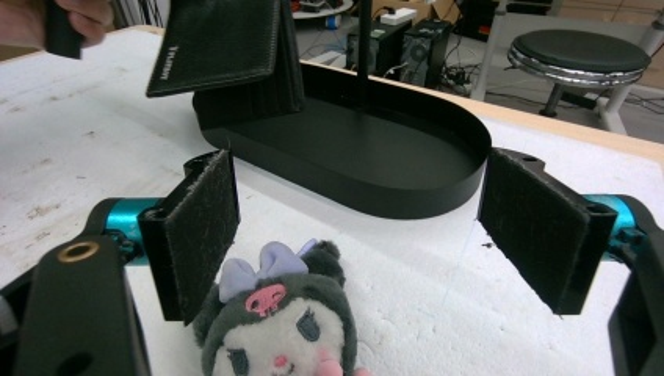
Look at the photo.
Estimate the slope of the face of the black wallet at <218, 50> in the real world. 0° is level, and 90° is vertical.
31°
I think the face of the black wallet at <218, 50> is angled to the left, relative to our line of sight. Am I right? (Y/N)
Y
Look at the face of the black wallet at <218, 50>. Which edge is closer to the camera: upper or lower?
the lower edge
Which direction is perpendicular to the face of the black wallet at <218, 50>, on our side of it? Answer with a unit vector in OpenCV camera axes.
[-0.17, -0.32, -0.93]
